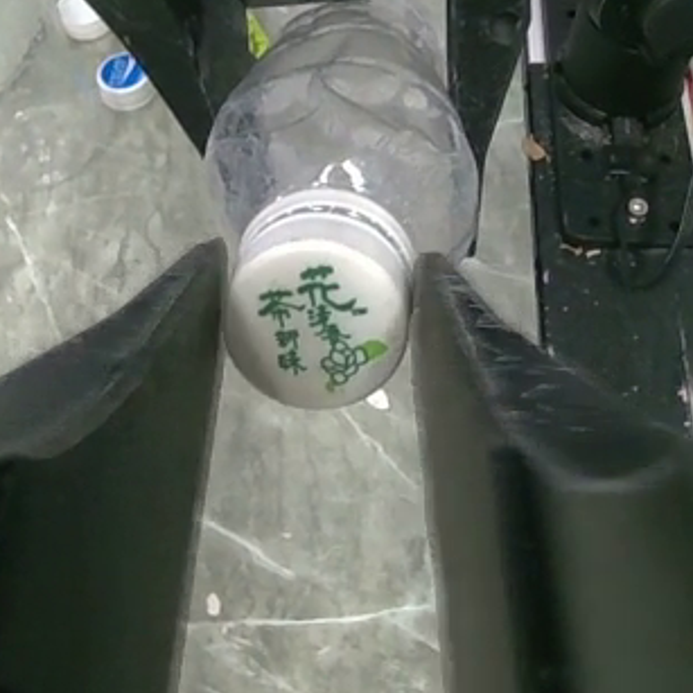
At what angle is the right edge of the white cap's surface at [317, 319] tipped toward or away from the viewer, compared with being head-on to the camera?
toward by 5°

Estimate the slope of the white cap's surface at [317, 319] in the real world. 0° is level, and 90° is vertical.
54°

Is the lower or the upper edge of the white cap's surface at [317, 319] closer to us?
upper

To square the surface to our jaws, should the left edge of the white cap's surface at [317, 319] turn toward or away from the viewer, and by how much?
turn it toward the viewer by 1°

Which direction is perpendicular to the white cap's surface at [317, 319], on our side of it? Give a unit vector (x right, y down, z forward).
[-0.04, 0.52, -0.85]

